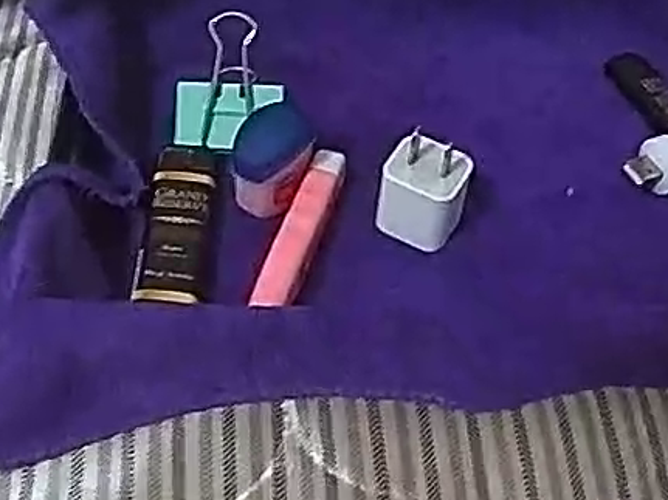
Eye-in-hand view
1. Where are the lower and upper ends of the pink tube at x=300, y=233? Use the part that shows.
x=265, y=314 and x=334, y=151
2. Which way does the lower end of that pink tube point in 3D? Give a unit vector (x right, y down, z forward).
(-0.29, 0.73, -0.62)
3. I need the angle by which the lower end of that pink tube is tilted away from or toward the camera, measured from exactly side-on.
39° toward the camera
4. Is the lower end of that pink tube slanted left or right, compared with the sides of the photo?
left
